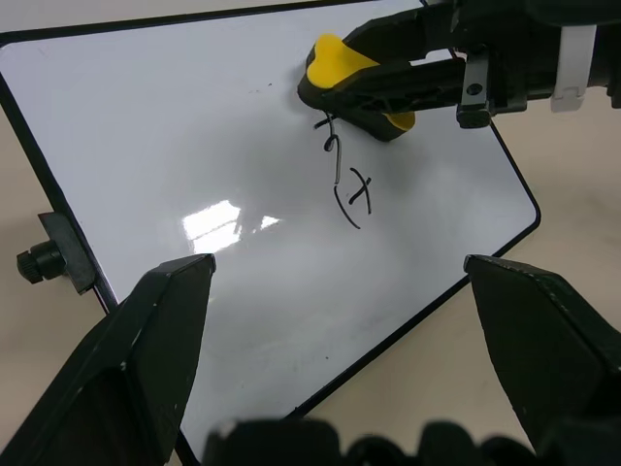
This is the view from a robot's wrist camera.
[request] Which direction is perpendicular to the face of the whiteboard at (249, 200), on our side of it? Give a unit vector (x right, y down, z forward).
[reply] [0.43, -0.25, -0.87]
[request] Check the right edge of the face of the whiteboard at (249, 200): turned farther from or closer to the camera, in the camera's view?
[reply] farther from the camera
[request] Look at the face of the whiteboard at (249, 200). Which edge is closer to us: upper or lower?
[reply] the lower edge
